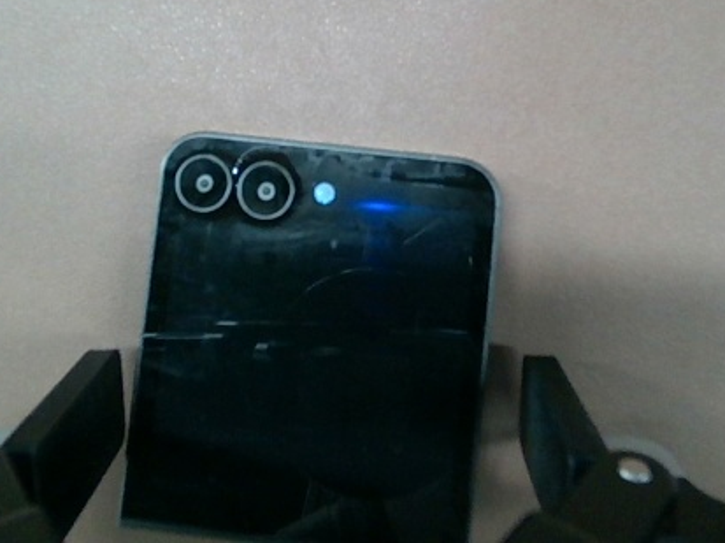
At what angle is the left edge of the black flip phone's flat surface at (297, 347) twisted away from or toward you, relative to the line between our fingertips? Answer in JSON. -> {"direction": "away", "degrees": 1}
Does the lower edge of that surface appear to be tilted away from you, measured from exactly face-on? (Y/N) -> Y
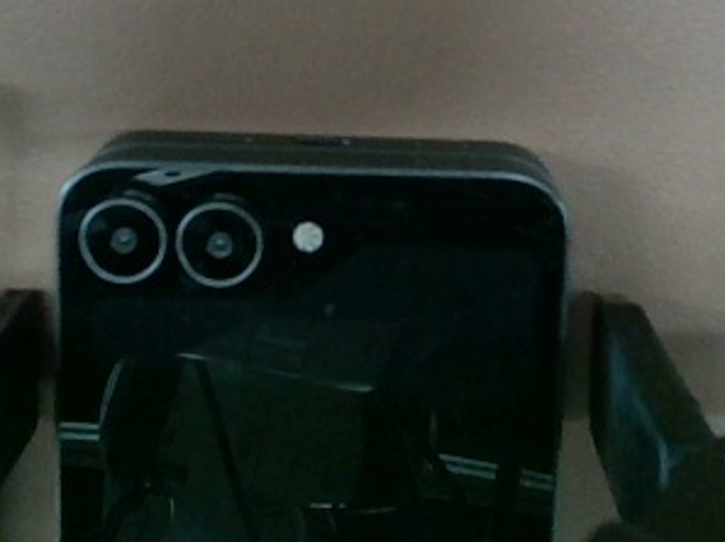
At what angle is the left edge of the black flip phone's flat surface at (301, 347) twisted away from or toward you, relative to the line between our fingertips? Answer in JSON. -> {"direction": "none", "degrees": 0}
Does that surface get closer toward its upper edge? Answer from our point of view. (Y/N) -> Y
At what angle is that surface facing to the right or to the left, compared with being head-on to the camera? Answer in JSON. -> {"direction": "left", "degrees": 5}
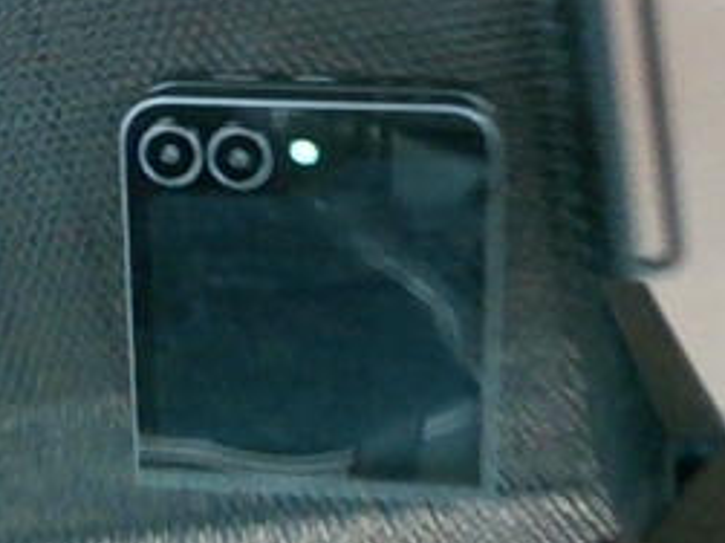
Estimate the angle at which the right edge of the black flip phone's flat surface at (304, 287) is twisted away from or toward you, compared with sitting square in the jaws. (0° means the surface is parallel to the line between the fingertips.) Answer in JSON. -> {"direction": "toward", "degrees": 5}
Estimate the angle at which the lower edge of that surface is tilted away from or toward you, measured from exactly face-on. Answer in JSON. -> {"direction": "away", "degrees": 30}
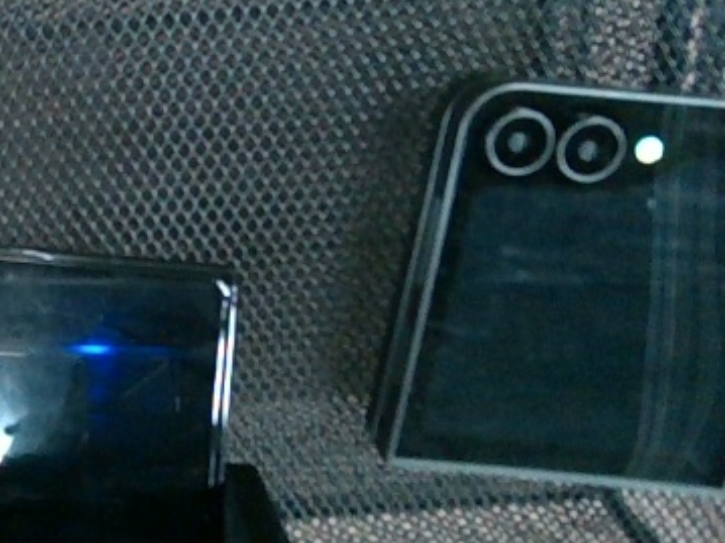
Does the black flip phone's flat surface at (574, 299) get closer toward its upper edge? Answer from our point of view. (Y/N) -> Y
